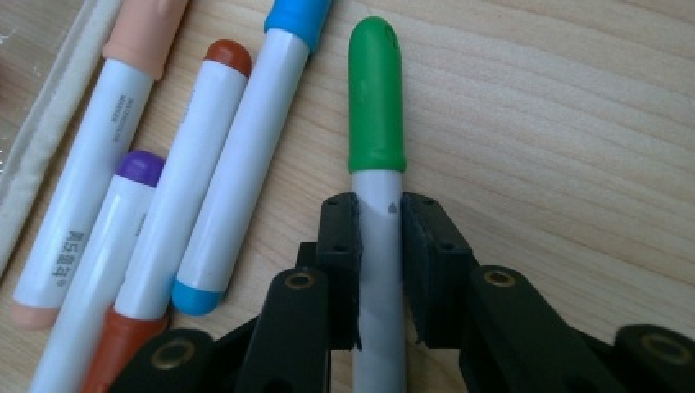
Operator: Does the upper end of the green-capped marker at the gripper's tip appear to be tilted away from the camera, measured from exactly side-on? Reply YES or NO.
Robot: YES
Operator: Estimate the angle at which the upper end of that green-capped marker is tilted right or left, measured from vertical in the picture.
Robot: 0 deg
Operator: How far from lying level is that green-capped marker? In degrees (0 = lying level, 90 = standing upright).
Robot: 1 deg
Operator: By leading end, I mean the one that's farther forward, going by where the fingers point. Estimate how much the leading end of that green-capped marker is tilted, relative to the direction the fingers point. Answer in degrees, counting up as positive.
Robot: 68
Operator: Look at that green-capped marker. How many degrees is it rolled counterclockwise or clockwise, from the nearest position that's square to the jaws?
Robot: 0 deg
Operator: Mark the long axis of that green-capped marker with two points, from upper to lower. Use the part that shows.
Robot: (x=374, y=16) and (x=375, y=172)
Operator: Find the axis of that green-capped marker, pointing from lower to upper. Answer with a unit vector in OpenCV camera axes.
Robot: [0.00, -1.00, 0.08]
